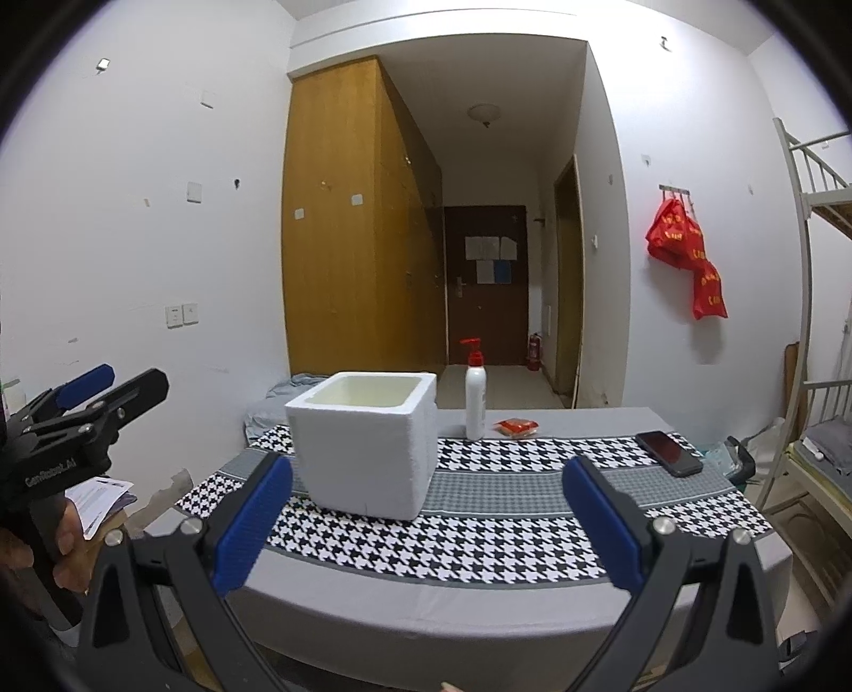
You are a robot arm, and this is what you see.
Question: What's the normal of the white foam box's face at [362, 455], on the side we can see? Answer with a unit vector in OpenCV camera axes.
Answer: (-0.20, 0.17, -0.96)

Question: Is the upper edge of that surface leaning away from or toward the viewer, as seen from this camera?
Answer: toward

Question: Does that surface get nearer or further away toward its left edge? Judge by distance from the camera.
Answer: further away

